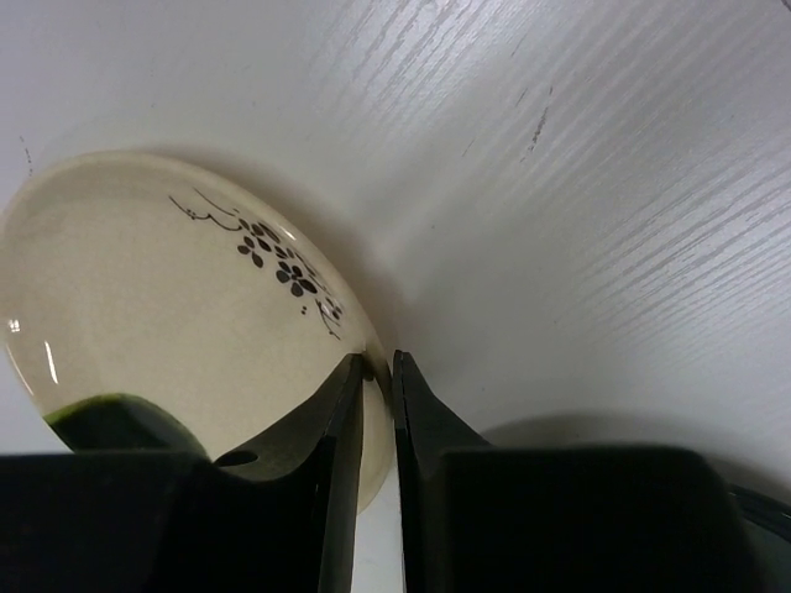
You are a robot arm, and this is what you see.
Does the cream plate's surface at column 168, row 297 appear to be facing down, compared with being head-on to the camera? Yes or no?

yes

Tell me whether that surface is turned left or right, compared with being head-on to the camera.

left

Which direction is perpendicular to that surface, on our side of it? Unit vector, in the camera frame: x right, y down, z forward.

[-0.24, 0.46, -0.86]

